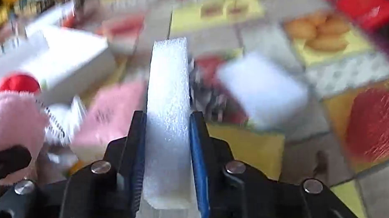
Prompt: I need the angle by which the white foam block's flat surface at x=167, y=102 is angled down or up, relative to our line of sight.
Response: 32° up

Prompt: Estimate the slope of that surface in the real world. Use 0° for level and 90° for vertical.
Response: 18°

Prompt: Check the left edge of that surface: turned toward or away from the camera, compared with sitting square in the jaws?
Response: Away

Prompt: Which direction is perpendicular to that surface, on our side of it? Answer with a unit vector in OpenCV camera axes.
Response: x=-0.07, y=-0.50, z=-0.86

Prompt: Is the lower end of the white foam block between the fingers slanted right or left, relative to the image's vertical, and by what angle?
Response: 1° left

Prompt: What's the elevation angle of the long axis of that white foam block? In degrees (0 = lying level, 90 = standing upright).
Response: 18°

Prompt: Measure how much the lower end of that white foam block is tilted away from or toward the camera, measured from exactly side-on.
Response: 28° toward

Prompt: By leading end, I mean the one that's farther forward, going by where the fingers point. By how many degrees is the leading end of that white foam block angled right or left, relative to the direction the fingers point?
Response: 1° right

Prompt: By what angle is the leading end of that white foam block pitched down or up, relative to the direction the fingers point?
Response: 34° up

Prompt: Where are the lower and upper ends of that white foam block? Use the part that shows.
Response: x=167, y=209 and x=169, y=37

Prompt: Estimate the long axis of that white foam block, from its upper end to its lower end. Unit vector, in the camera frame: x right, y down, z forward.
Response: x=0.05, y=0.88, z=-0.47

